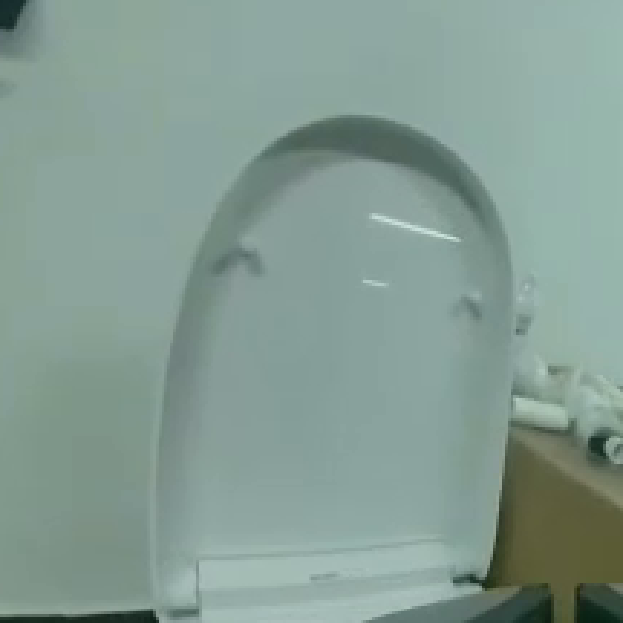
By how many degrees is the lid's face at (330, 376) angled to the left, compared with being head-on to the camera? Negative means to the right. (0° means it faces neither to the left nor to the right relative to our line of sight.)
-12
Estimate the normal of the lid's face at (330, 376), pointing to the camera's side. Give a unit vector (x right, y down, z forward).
(0.17, 0.05, -0.98)
